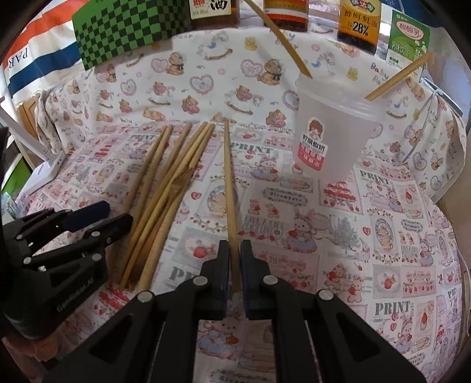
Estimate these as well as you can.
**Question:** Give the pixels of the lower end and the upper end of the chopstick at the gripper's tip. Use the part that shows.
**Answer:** x=237, y=292 and x=224, y=119

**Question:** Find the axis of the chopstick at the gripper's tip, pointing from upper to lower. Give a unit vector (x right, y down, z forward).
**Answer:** [0.07, 0.72, -0.69]

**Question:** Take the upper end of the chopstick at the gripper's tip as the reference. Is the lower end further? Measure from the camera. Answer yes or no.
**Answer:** No

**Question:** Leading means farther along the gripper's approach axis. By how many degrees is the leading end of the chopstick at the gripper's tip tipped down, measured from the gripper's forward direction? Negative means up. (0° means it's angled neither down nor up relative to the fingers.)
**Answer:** -34

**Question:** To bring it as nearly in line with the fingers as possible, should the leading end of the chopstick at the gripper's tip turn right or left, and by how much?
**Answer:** Turn it right by 5 deg

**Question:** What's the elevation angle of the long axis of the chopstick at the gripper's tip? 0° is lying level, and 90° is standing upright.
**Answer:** 4 deg

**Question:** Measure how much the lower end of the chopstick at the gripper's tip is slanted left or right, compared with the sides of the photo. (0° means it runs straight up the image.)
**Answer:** Right by 4 deg

